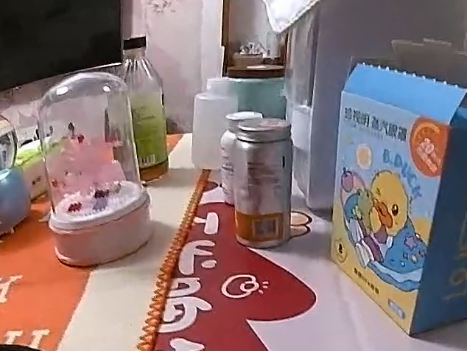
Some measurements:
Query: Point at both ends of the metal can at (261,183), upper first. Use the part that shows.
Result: (260,118) and (264,248)
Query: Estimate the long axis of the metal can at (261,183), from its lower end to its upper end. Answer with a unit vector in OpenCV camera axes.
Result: (-0.07, -0.97, -0.24)
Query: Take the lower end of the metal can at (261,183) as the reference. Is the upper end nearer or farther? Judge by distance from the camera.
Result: nearer
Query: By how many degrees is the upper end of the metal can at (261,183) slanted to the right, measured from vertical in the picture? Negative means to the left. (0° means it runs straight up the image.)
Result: -2
